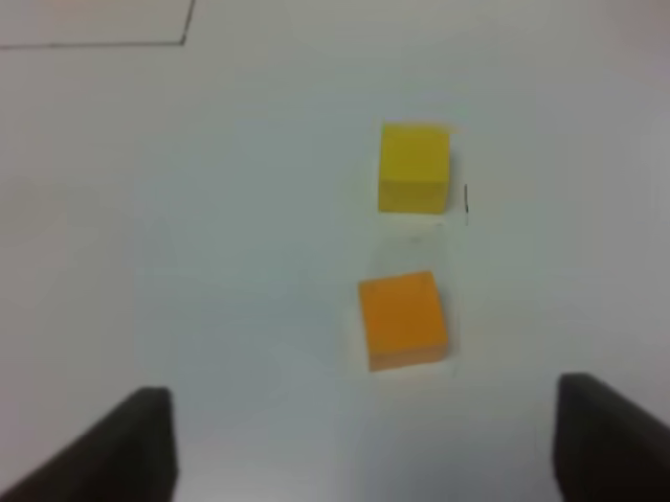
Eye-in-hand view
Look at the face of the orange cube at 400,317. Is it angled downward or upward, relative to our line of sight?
upward
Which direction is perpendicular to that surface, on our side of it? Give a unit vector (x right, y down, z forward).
(-0.01, -0.41, -0.91)
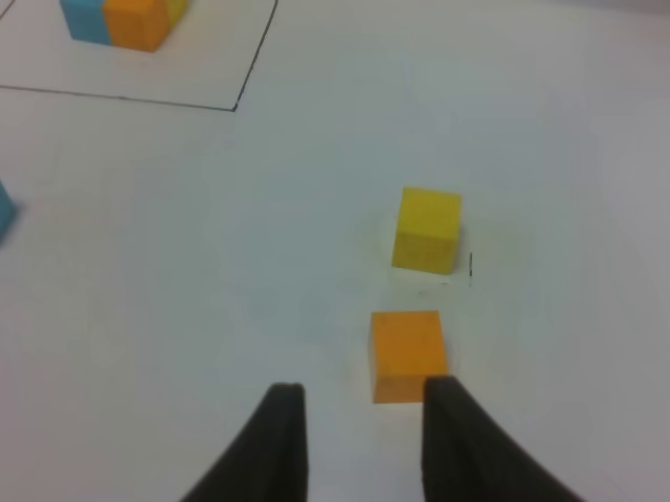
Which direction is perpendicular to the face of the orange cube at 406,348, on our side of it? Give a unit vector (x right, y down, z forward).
(0.05, -0.57, -0.82)
